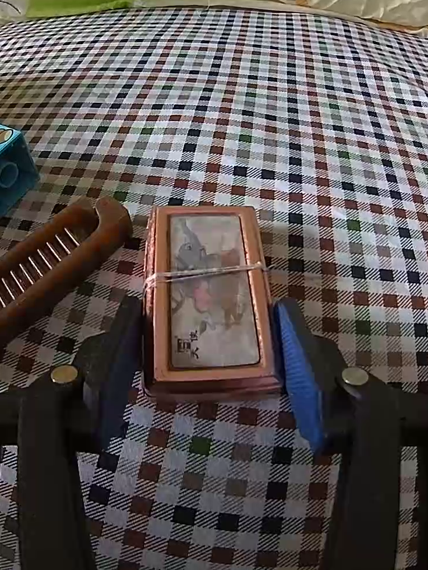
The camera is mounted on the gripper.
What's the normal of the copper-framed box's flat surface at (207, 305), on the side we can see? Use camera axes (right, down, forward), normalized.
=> x=0.03, y=-0.49, z=-0.87
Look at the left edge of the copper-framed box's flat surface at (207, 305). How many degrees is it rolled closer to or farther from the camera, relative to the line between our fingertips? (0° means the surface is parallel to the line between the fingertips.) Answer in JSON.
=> {"direction": "closer", "degrees": 1}
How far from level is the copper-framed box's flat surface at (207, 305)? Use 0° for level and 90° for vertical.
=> 2°
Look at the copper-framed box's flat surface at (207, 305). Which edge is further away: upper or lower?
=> the upper edge
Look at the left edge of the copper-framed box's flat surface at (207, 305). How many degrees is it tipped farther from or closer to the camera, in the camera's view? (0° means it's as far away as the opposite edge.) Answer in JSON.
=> {"direction": "closer", "degrees": 1}
